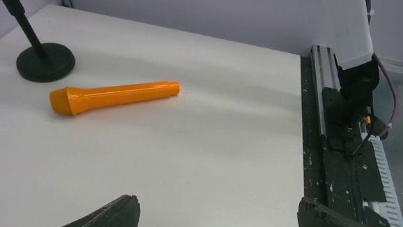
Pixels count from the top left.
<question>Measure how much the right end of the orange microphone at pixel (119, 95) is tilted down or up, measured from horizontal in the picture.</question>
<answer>Up by 8°</answer>
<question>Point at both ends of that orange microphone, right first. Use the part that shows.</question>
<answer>(179, 87) and (51, 105)</answer>
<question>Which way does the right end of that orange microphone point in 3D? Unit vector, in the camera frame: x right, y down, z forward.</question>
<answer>x=0.91, y=-0.17, z=0.38</answer>
